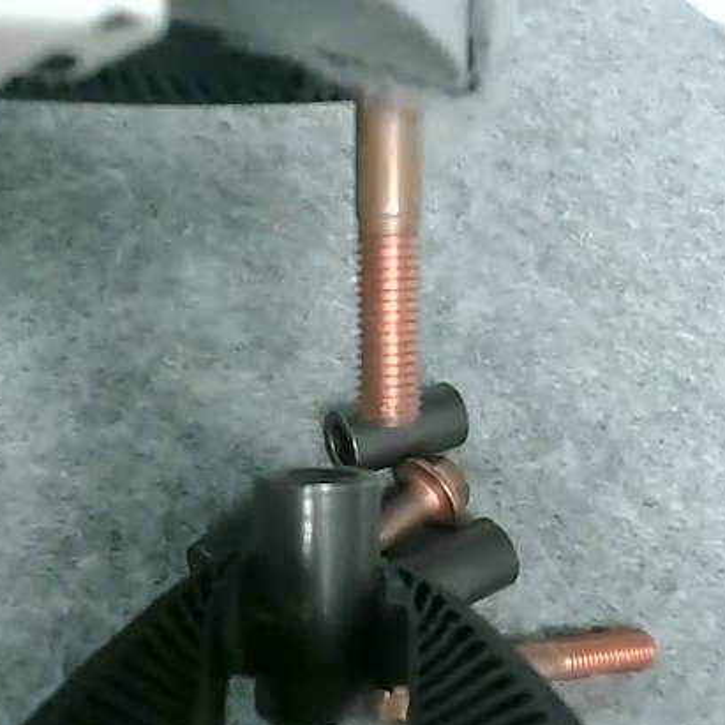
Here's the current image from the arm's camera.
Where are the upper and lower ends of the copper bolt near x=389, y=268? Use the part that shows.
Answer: x=390, y=97 and x=388, y=426
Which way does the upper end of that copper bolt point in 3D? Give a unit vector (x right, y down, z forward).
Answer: x=0.00, y=-1.00, z=-0.09
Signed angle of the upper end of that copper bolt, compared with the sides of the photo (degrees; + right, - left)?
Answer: 0
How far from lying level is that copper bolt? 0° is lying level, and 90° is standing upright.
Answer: 42°
